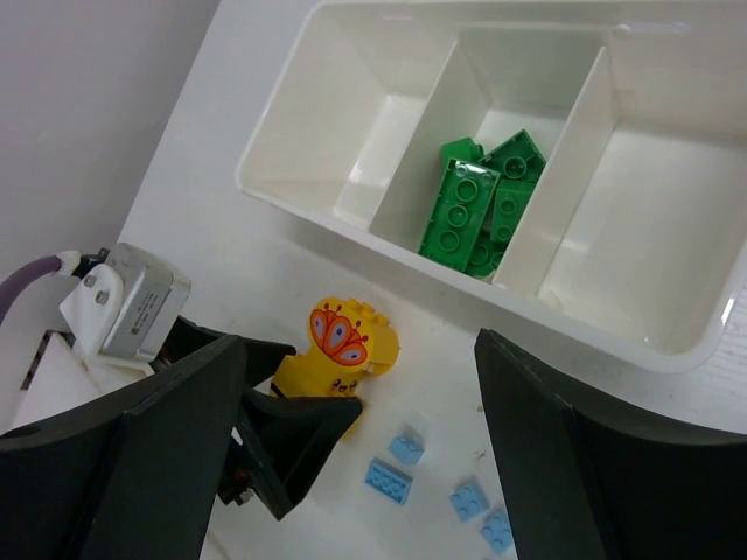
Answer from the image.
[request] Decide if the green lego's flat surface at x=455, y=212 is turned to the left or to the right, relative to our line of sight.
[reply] left
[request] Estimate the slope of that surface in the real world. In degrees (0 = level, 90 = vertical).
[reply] 28 degrees
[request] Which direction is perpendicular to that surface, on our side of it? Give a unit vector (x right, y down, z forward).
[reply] [-0.43, 0.21, -0.88]
